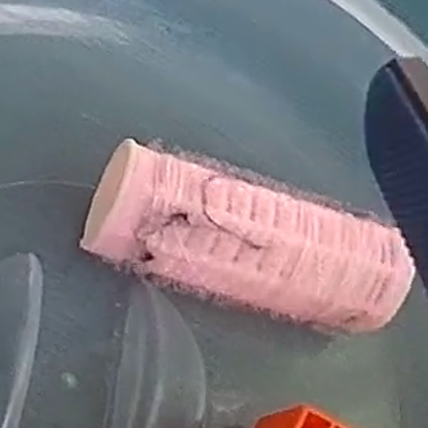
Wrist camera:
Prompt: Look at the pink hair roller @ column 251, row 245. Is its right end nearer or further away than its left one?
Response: further away

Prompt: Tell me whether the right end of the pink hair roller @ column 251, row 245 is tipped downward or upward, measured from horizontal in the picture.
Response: down

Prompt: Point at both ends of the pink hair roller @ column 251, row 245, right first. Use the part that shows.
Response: column 409, row 291 and column 94, row 191

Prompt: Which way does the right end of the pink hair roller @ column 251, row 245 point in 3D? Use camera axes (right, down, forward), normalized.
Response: [0.89, 0.32, 0.33]

